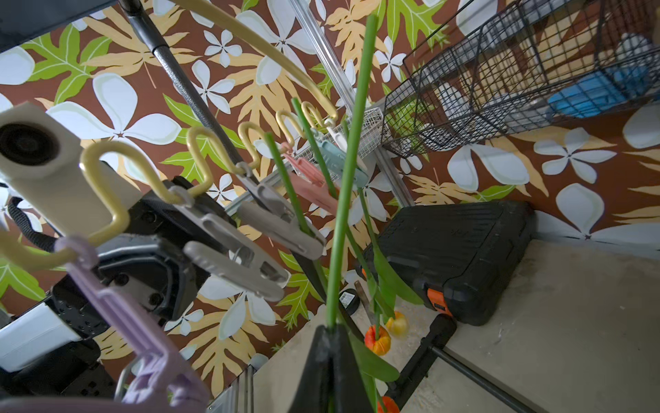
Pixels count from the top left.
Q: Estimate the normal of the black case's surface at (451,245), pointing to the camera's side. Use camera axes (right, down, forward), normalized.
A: (-0.54, -0.80, -0.24)
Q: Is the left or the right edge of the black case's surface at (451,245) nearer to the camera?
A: the right edge
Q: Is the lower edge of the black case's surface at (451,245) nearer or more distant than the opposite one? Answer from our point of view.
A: nearer
